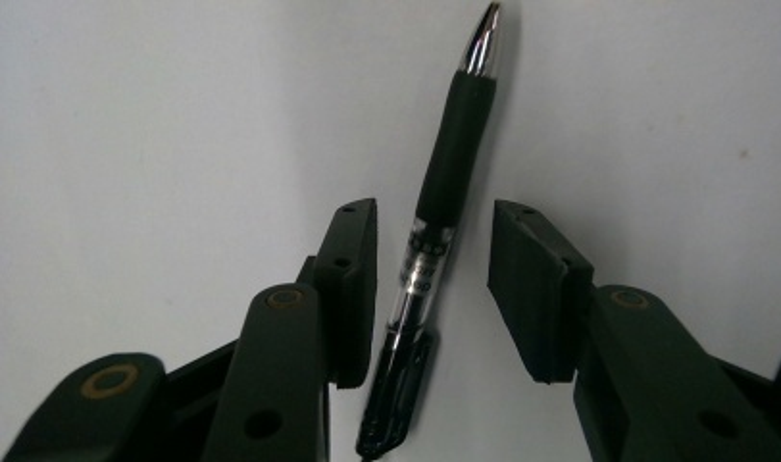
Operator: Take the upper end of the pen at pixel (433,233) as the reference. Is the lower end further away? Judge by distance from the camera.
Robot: yes
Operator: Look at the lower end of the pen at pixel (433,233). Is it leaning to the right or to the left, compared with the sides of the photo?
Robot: left
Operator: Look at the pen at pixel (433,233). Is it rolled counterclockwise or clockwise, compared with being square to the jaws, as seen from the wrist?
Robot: CW
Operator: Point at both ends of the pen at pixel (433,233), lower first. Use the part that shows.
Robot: (373,461) and (493,2)
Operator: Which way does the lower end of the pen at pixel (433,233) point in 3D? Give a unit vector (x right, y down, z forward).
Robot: (-0.20, 0.91, 0.36)
